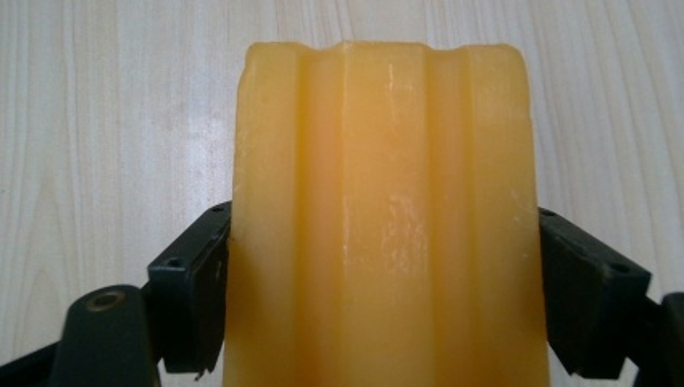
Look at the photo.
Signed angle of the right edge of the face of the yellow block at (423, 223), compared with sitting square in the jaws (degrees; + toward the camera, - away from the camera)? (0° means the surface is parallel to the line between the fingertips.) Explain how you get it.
Normal (right, down, forward): (0.08, -0.12, -0.99)
Line between the fingertips: (1.00, 0.01, 0.01)
Result: -4

